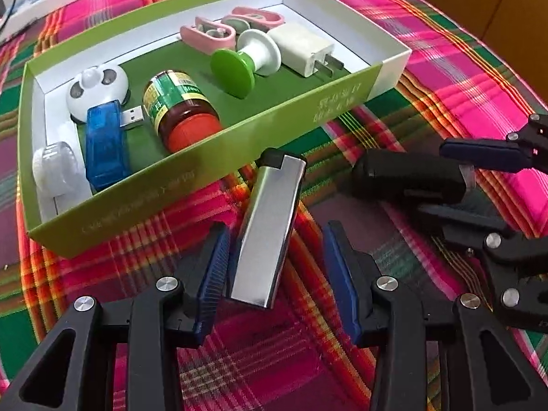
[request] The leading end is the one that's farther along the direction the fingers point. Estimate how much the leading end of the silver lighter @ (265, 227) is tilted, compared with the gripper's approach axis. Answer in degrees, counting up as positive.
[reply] 41
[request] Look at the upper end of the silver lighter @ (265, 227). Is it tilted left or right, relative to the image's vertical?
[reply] Right.
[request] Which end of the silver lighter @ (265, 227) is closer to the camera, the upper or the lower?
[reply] The lower end.
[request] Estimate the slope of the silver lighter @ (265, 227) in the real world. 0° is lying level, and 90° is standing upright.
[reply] 2°.
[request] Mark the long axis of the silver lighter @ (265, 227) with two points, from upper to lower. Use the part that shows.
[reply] (285, 151) and (245, 303)
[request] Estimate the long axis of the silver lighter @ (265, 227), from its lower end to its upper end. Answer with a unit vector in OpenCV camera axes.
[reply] x=0.23, y=-0.89, z=0.39
